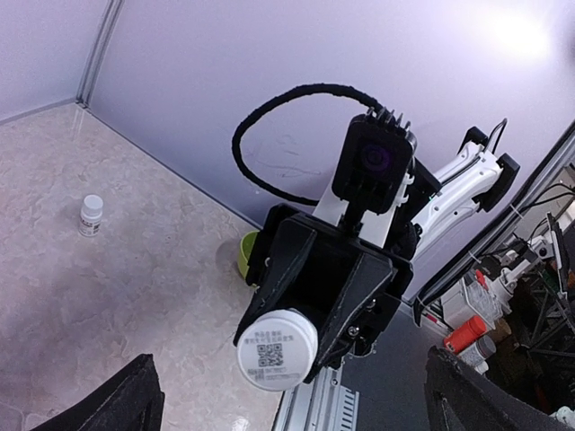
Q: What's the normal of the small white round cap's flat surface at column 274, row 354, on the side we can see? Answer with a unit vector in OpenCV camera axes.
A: [-0.08, -0.25, -0.97]
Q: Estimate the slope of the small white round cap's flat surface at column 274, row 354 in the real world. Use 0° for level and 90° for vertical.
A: 52°
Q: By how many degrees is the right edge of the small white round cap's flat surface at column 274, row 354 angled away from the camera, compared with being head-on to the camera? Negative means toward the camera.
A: -7
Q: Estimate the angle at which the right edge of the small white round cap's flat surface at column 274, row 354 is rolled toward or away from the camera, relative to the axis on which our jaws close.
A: 4° toward the camera
